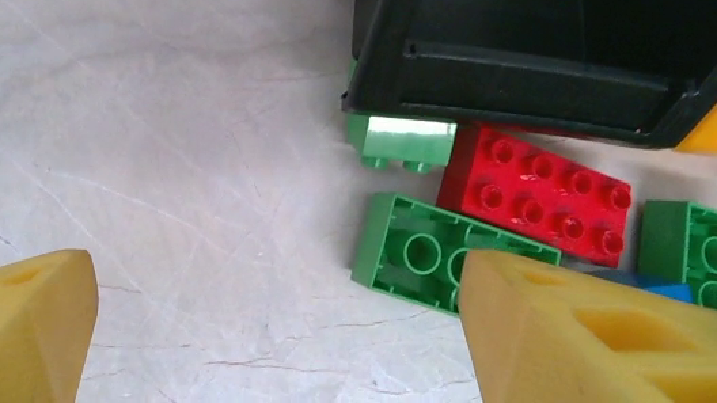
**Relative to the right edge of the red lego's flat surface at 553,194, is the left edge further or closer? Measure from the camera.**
Closer

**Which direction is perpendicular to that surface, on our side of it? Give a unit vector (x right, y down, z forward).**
x=0.34, y=0.01, z=-0.94

